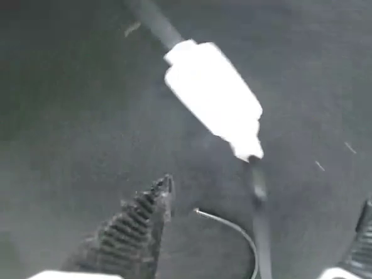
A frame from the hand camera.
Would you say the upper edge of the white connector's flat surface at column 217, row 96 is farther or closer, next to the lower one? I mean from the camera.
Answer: closer
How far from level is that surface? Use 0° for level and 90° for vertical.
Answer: 0 degrees
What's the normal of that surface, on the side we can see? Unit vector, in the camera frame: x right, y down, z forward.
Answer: x=-0.02, y=0.44, z=-0.90
